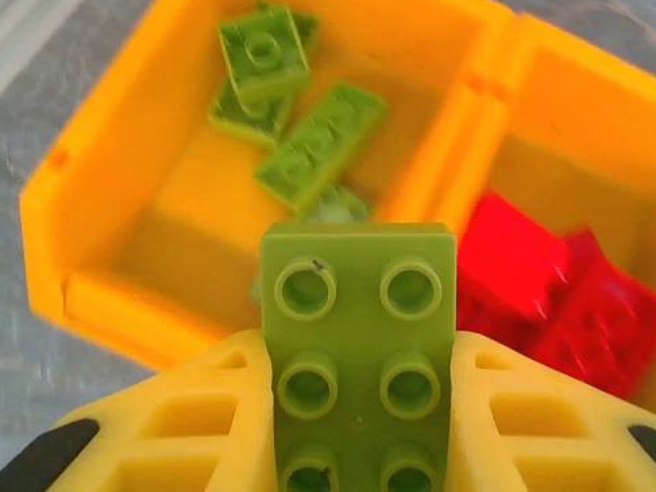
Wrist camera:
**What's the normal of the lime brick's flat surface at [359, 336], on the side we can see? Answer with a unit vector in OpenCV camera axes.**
[-0.06, 0.20, -0.98]

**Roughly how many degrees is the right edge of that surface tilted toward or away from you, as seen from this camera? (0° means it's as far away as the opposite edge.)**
0°

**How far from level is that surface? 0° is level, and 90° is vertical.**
19°

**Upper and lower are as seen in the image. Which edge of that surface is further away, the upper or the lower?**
lower

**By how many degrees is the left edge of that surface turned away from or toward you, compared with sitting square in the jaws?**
1° toward

